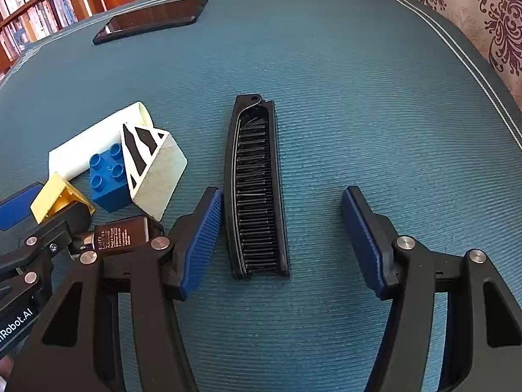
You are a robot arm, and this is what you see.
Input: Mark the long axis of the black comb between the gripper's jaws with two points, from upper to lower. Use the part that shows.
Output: column 252, row 94 and column 256, row 278
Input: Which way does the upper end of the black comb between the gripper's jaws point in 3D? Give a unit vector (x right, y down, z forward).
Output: (-0.03, -0.94, 0.35)
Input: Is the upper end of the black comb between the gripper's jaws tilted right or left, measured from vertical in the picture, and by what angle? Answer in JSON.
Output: {"direction": "left", "degrees": 1}
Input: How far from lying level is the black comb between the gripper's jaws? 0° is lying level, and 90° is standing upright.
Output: 5°
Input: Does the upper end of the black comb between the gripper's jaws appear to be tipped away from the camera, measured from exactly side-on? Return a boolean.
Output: True
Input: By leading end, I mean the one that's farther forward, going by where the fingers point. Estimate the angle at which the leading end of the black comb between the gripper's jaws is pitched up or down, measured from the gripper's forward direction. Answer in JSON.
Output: {"direction": "up", "degrees": 39}
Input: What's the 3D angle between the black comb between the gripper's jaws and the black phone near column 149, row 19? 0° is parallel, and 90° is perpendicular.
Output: 88°
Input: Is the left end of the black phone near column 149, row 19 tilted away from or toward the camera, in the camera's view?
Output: Away
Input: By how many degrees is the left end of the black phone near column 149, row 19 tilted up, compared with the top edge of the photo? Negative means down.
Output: -15
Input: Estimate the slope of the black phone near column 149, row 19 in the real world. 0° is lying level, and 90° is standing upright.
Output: 1°
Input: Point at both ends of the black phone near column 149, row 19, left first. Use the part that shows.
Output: column 92, row 37 and column 209, row 6
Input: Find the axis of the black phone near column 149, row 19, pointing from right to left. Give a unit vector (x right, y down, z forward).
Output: (-0.99, 0.10, 0.09)
